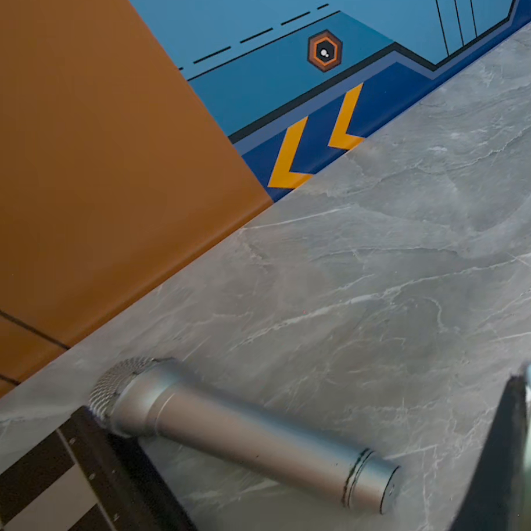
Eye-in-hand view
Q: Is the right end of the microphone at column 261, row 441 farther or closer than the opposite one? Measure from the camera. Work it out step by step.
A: Ends: right column 396, row 492; left column 99, row 379
Axis, left to right (right, down, forward): [0.71, 0.27, -0.65]
Result: closer
